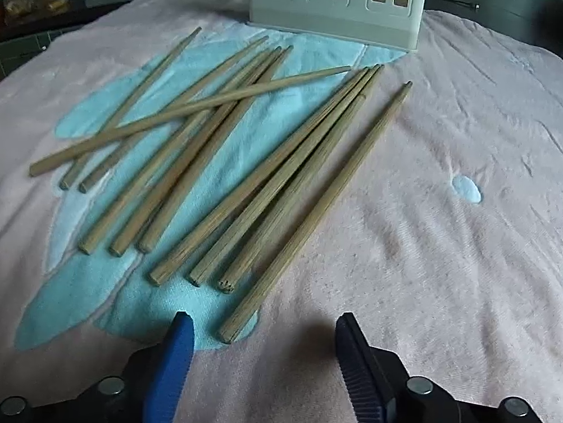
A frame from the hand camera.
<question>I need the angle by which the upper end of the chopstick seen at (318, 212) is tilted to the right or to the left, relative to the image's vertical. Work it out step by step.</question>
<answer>Ends: upper (409, 82); lower (222, 340)
Result: 36 degrees right.</answer>
